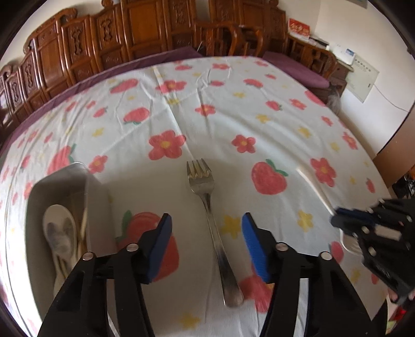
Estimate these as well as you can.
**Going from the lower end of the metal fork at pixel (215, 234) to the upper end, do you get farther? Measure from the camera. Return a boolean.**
true

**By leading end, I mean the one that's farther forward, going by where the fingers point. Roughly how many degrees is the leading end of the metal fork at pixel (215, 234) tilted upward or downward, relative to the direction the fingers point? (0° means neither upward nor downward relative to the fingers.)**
46 deg up

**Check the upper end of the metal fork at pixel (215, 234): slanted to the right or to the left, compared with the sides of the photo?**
left

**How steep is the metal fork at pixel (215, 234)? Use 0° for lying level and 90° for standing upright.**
2 deg

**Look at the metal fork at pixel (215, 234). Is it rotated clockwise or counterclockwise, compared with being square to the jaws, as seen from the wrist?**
CCW

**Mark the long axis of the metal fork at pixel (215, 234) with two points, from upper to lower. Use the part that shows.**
(195, 159) and (235, 307)

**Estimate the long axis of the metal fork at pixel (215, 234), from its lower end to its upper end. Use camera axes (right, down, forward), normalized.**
[-0.24, -0.83, 0.50]

